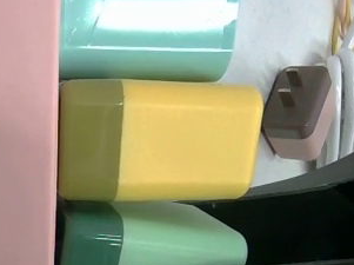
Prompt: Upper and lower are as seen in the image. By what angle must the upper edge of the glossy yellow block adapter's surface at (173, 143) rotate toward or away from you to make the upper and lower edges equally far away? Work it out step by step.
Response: Normal (right, down, forward): (0.42, 0.01, -0.91)
Result: Turn it away from me by 2 degrees

